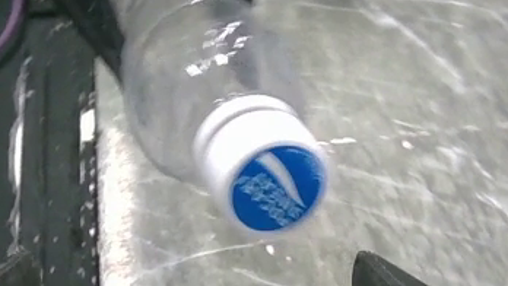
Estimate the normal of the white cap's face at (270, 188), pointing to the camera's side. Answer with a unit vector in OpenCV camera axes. (0.31, 0.36, -0.88)
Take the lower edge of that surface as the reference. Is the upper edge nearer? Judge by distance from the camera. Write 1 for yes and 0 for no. 1
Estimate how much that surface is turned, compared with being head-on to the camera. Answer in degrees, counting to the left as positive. -21
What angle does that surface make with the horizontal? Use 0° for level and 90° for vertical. 50°
